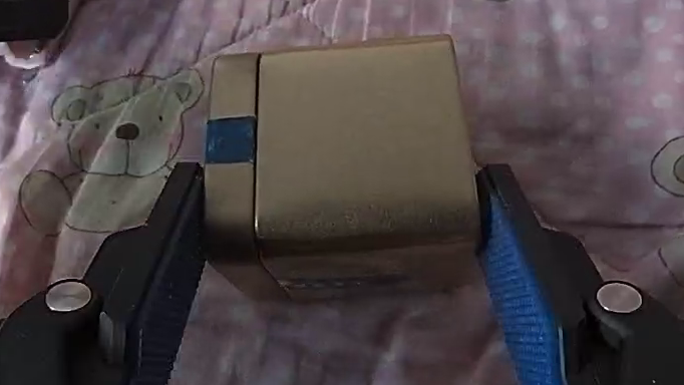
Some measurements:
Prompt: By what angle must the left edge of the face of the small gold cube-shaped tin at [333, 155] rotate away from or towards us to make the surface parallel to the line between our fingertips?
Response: turn it towards us by 5 deg

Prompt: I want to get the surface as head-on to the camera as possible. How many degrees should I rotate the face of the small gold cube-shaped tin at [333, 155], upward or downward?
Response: turn it down by 24 deg

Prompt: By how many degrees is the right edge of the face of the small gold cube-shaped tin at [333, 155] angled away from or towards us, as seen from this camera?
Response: towards by 6 deg

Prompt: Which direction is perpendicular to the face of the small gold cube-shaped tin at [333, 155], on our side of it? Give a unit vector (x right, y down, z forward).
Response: x=-0.08, y=-0.35, z=-0.94

